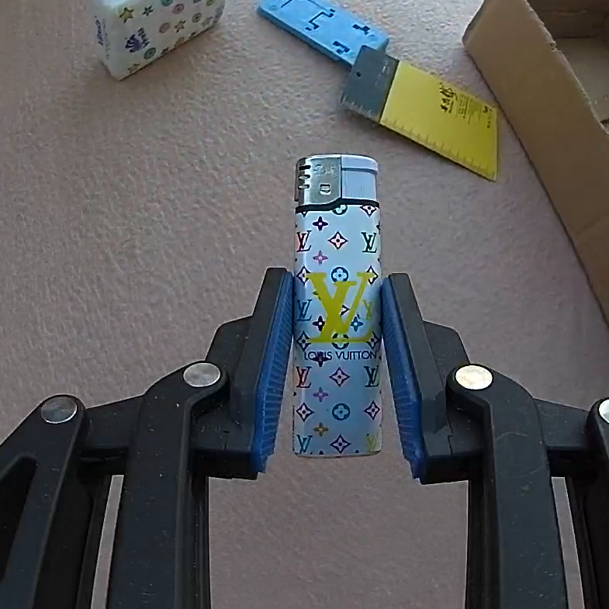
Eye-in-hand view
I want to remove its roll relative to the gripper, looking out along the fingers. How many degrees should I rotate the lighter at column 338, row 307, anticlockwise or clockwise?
turn it anticlockwise by 2 deg
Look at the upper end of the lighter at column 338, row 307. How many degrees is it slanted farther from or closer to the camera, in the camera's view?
farther from the camera by 5 deg
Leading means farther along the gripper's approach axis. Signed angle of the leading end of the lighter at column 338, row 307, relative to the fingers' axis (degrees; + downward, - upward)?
-53
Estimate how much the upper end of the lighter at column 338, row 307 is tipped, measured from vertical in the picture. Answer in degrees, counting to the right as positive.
2
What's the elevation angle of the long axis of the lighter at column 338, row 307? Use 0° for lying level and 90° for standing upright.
9 deg
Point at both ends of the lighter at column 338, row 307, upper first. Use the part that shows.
column 343, row 154 and column 333, row 458
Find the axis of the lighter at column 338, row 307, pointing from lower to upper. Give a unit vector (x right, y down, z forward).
x=0.05, y=-1.00, z=0.08
